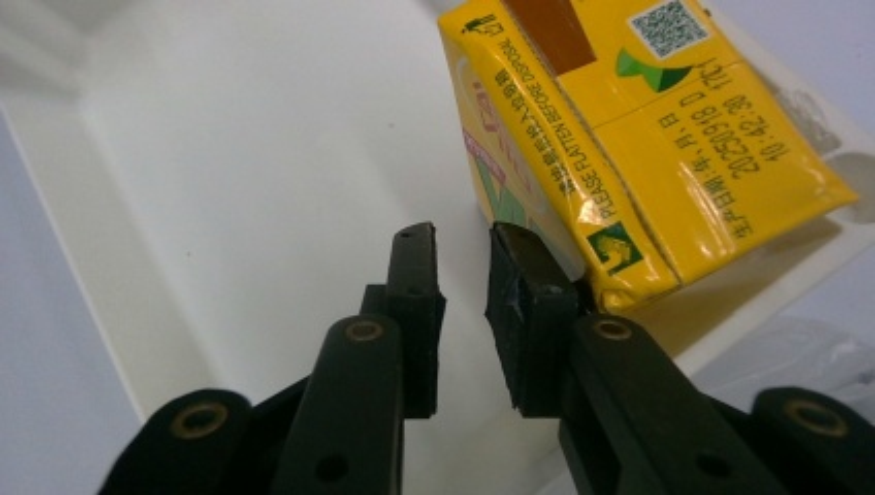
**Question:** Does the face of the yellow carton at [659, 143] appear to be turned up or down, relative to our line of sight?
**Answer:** up

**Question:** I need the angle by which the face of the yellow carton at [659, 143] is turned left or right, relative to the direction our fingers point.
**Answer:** left by 8°

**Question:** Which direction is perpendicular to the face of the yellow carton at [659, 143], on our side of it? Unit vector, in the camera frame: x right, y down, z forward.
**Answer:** x=-0.11, y=-0.19, z=-0.98

